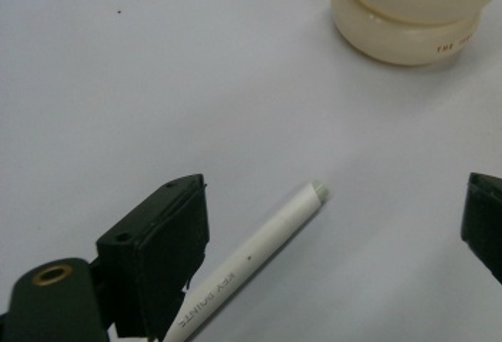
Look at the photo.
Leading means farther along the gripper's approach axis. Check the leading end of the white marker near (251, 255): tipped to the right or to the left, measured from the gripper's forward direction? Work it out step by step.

Ends: right (324, 185); left (164, 339)
Axis, left to right (right, down, forward): x=0.74, y=-0.62, z=0.25
Fingers: x=0.16, y=-0.32, z=0.93
Result: Right

